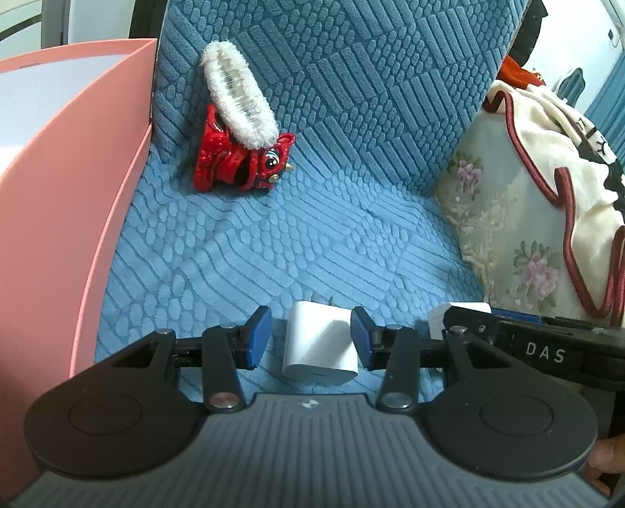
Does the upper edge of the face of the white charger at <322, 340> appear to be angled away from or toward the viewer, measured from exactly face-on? Away from the viewer
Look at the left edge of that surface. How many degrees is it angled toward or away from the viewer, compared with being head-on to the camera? 15 degrees toward the viewer
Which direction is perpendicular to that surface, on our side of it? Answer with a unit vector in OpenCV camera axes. x=0.22, y=-0.49, z=-0.84
